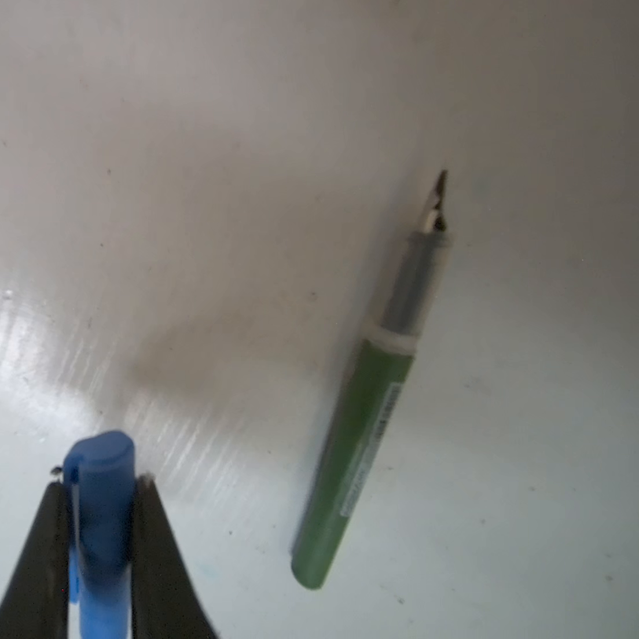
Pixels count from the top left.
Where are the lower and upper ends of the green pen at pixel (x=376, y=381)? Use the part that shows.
(x=304, y=586) and (x=449, y=171)

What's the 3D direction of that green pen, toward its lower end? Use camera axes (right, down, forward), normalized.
[-0.28, 0.94, 0.19]

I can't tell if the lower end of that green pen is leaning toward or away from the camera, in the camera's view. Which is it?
Away.

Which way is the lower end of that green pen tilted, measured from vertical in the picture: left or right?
Left.

